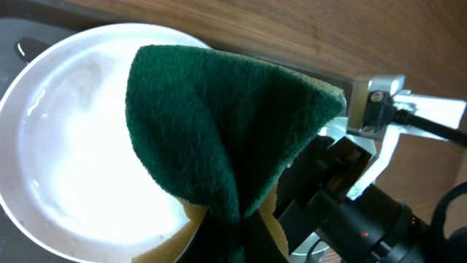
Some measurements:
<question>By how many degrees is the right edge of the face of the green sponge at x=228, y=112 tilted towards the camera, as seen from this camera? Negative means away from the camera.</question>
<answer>4</answer>
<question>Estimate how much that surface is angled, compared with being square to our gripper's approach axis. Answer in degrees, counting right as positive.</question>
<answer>-3</answer>
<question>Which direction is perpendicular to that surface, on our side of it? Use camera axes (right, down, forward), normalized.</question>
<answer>(-0.05, -0.02, -1.00)</answer>
